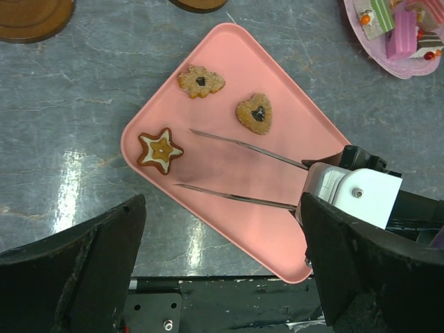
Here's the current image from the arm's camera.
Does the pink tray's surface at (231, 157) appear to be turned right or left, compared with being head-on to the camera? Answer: right
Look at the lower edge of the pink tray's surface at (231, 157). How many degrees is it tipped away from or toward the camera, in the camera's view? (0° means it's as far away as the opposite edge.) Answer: 2° toward
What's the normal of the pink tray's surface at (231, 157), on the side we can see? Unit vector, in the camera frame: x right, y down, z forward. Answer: x=0.37, y=-0.01, z=-0.93
